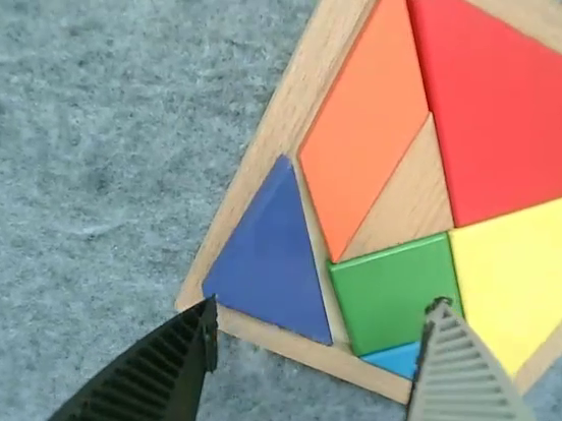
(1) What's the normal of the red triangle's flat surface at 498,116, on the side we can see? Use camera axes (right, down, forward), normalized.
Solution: [0.07, 0.28, -0.96]
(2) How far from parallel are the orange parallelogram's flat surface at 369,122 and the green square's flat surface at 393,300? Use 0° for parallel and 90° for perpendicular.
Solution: 4 deg
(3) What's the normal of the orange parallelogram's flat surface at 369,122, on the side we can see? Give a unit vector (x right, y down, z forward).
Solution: [0.00, 0.30, -0.95]
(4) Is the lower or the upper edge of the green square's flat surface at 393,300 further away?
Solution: the lower edge
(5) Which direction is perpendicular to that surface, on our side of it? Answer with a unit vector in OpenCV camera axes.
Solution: [0.04, 0.35, -0.94]
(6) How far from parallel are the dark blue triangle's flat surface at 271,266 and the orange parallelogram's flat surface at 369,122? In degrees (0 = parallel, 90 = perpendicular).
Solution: 5 deg
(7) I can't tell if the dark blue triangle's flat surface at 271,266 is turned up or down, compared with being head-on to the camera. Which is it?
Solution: down
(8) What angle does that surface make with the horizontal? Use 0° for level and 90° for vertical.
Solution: 1 deg
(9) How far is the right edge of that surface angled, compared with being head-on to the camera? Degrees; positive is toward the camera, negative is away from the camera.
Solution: -4
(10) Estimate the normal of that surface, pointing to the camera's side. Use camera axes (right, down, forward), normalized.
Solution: [0.08, 0.31, -0.95]
